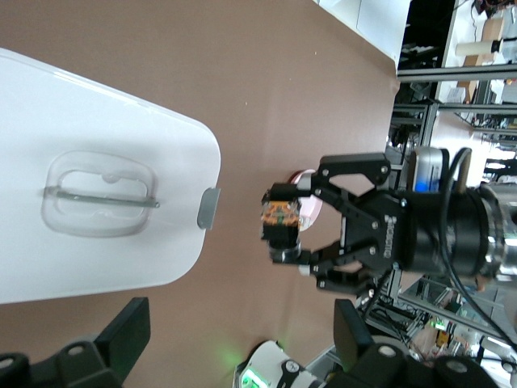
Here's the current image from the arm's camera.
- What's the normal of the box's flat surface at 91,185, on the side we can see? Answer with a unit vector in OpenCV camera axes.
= [0.72, 0.20, -0.67]
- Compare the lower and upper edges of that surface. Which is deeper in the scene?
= Lower
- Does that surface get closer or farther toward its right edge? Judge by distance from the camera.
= Farther
